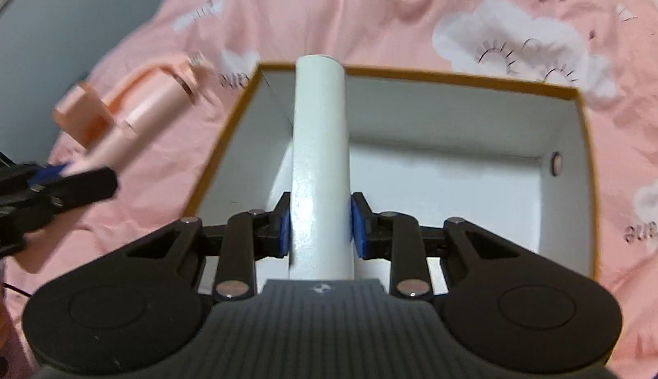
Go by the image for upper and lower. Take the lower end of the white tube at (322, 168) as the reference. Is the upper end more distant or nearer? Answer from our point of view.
more distant
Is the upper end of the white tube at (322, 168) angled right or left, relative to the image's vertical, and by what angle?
left by 1°
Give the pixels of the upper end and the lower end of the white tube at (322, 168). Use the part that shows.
(321, 55) and (323, 280)
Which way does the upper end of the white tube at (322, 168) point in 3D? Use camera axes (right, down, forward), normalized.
(-0.02, -0.95, 0.30)
